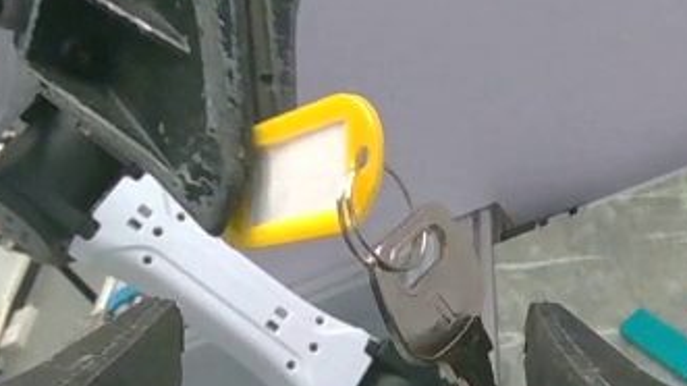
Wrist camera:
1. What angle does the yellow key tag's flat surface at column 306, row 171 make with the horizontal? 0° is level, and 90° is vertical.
35°
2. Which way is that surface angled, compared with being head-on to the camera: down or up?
up
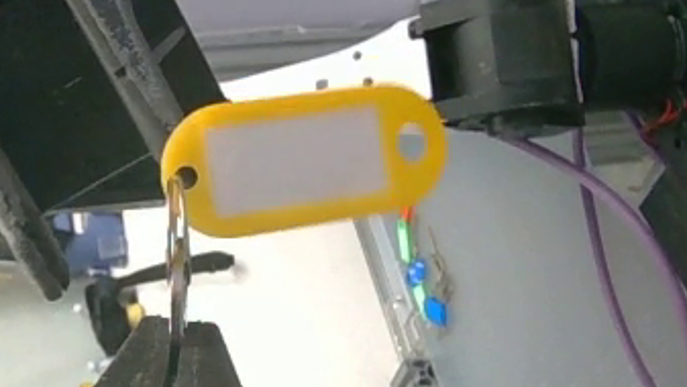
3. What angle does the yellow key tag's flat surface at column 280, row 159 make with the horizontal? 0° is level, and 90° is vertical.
81°
